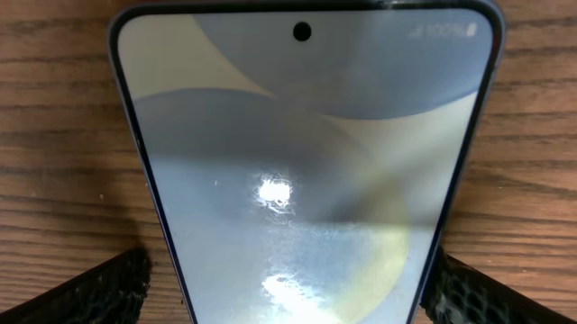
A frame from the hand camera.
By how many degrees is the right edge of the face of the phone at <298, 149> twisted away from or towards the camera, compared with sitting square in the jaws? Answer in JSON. {"direction": "none", "degrees": 0}
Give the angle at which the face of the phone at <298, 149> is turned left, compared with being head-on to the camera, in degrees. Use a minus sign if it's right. -2
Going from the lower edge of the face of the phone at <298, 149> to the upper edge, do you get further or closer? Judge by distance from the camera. closer
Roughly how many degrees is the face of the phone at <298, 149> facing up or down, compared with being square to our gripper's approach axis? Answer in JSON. {"direction": "down", "degrees": 3}
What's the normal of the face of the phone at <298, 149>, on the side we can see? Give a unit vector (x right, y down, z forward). (-0.01, 0.49, -0.87)
